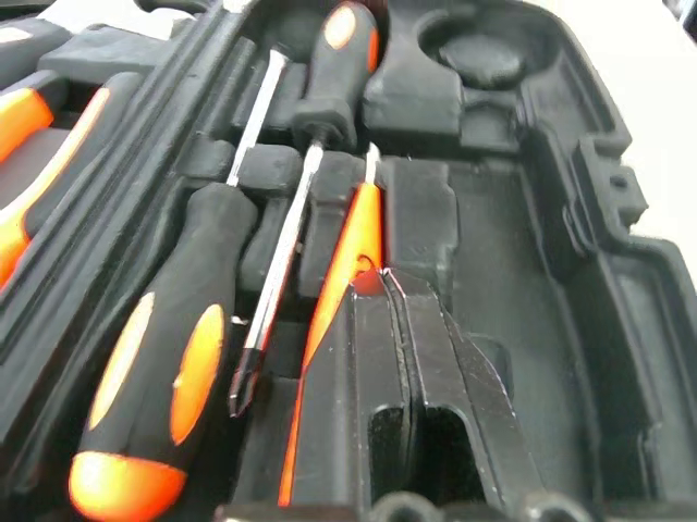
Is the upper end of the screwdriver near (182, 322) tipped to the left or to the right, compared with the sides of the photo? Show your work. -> Ends: upper (244, 159); lower (110, 520)
Result: to the right
